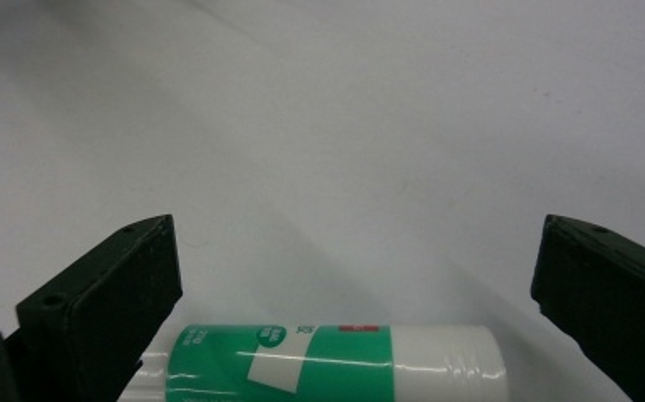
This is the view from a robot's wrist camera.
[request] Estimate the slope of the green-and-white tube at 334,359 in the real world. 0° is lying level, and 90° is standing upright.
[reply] 1°.
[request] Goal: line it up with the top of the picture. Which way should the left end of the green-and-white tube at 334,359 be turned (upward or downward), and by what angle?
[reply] Turn it downward by 1°.
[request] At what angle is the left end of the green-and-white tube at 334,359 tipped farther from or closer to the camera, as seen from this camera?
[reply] Farther from the camera by 4°.
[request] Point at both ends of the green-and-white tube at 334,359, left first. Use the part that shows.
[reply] 170,354 and 503,362
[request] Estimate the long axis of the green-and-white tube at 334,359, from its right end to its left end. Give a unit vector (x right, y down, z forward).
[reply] (-1.00, 0.02, 0.09)
